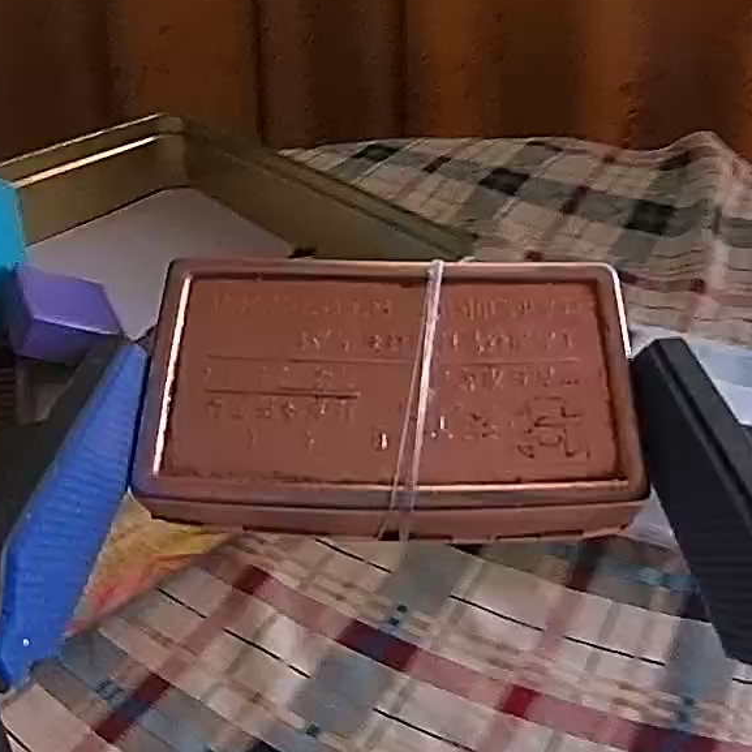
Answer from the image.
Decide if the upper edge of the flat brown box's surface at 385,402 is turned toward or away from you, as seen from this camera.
away

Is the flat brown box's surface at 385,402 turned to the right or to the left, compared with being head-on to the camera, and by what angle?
1° left

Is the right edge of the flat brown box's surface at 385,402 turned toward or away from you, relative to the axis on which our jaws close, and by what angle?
1° toward

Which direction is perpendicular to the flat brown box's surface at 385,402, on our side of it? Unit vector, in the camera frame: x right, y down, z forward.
[-0.02, -0.46, -0.89]

